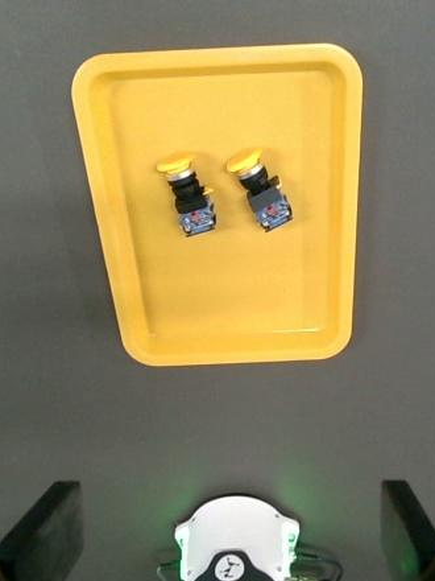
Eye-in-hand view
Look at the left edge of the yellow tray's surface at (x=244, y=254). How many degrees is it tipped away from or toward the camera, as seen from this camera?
0°
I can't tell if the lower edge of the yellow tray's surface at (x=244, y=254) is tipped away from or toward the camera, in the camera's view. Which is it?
away
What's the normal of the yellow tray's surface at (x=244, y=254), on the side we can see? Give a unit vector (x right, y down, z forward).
[-0.05, 0.44, -0.90]
